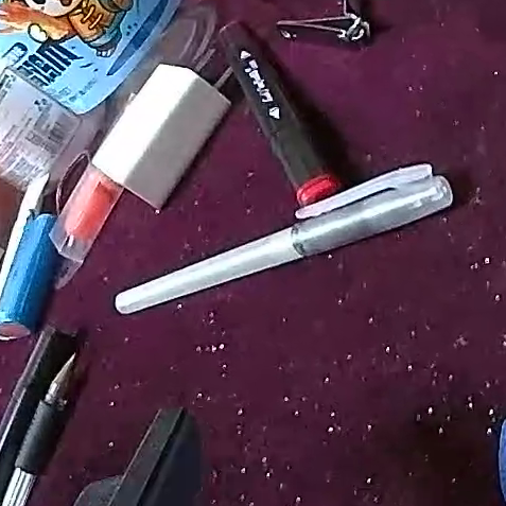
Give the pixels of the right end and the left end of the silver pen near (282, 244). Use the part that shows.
(450, 179) and (116, 311)
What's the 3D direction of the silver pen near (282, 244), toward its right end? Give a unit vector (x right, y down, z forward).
[0.67, -0.27, -0.70]
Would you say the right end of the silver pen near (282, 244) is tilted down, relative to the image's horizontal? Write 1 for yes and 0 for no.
0
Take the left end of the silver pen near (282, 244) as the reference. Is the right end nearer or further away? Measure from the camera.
nearer
